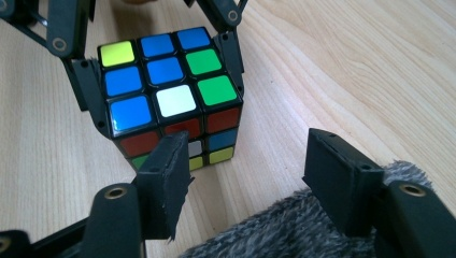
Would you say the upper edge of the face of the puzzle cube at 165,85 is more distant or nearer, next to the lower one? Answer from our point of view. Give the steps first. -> Normal (right, down, forward): x=0.07, y=-0.49, z=-0.87
Result: More distant
